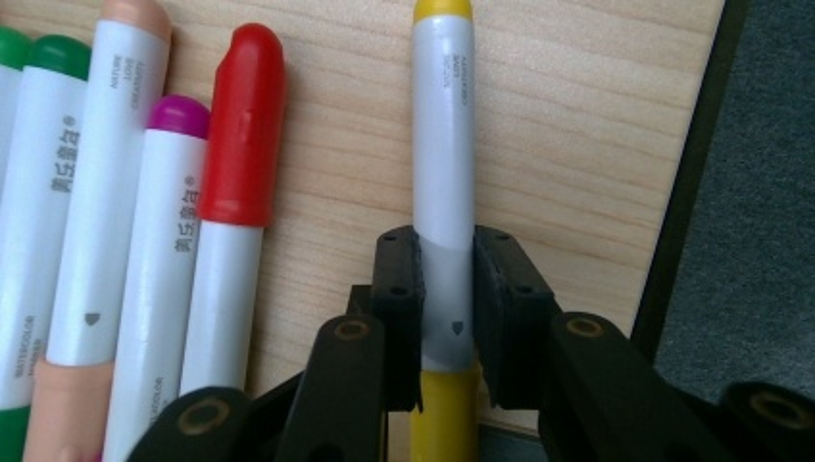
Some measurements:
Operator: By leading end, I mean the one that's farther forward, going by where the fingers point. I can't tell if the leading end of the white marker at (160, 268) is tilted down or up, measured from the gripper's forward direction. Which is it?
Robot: Up
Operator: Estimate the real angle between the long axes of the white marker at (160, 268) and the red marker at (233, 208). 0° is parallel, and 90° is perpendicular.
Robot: 2°
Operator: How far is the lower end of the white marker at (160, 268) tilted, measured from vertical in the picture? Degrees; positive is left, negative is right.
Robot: 7
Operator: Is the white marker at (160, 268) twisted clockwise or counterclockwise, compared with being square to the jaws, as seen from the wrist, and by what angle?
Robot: Clockwise by 8°
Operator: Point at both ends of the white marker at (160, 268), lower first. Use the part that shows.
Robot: (136, 458) and (183, 97)
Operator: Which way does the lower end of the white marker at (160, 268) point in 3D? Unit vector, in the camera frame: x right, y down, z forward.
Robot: (-0.14, 0.99, 0.02)
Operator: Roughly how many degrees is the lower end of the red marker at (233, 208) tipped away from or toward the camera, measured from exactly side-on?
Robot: Away from the camera by 5°
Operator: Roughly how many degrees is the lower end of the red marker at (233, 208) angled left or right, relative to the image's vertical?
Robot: Left by 8°
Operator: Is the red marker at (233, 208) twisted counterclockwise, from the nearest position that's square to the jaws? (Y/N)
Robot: N
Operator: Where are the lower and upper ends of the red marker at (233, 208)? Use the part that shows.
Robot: (207, 393) and (259, 25)
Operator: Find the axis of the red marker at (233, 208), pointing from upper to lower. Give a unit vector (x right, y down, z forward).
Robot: (-0.16, 0.98, 0.06)
